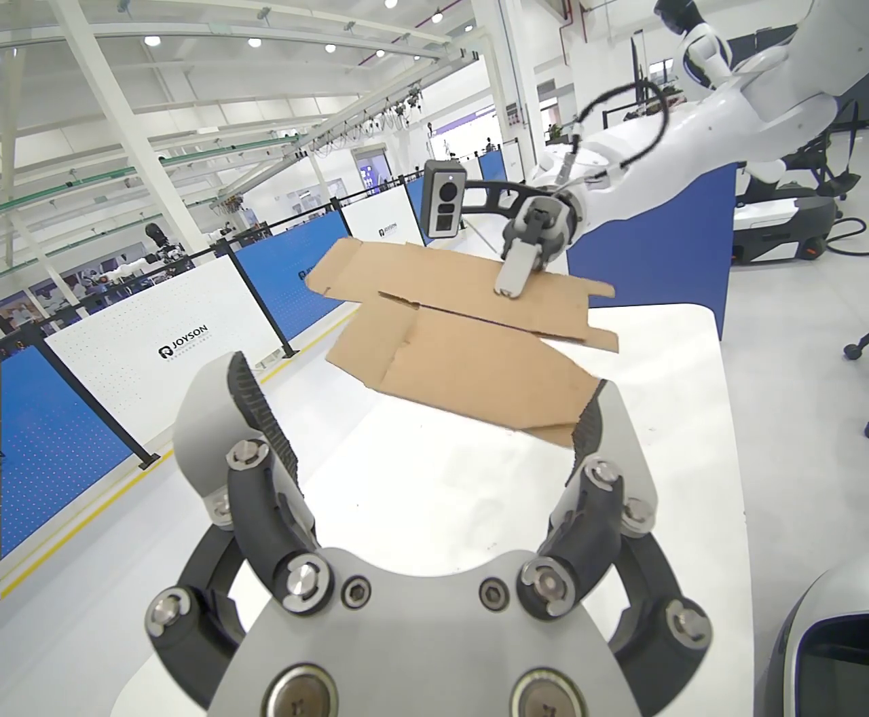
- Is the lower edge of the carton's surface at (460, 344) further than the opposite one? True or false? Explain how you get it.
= Normal (right, down, forward): (0.03, -0.64, -0.77)
Result: False
